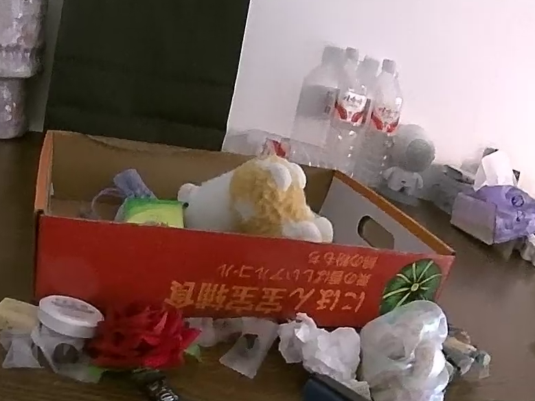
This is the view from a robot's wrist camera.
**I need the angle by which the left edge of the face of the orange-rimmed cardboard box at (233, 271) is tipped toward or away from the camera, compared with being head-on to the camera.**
19° toward.

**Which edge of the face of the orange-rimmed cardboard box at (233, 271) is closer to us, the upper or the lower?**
Upper.

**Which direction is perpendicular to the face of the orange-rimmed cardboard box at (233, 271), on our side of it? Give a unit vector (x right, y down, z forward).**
(0.34, 0.39, -0.85)

